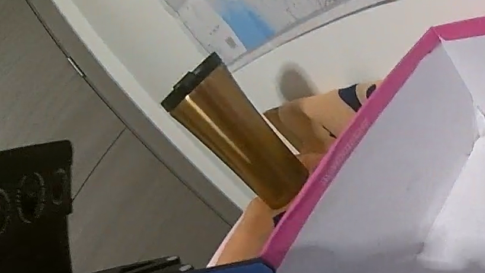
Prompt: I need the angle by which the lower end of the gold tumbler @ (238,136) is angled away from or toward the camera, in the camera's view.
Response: Away from the camera by 17 deg

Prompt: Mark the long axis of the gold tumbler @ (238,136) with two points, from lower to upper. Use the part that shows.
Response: (295,195) and (183,76)

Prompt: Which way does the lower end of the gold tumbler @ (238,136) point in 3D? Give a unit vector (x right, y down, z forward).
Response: (0.67, 0.69, 0.29)

